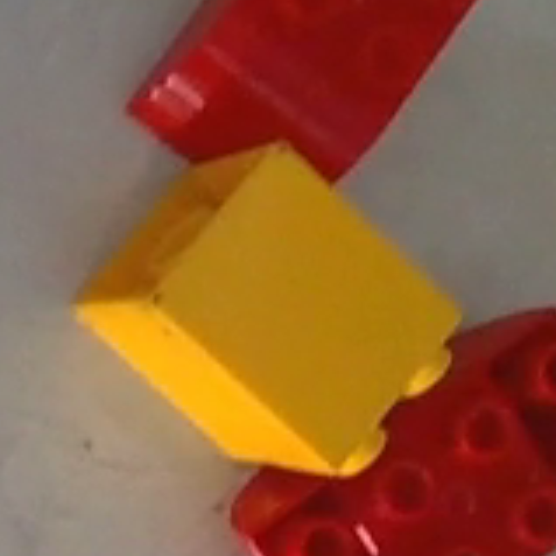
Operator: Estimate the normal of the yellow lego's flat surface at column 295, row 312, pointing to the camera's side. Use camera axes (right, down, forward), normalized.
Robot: [0.46, -0.05, -0.88]
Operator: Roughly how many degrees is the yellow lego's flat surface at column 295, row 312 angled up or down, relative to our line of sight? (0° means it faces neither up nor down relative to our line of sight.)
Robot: Up by 2 degrees.
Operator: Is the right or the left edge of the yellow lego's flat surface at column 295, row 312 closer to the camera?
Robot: Left.
